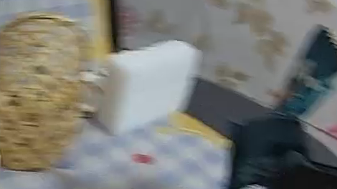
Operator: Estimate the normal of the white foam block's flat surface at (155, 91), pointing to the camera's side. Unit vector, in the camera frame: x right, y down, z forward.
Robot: (0.74, 0.43, -0.51)
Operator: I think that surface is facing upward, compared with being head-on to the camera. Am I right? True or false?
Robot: False
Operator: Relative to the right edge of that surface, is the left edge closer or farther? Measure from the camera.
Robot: Closer
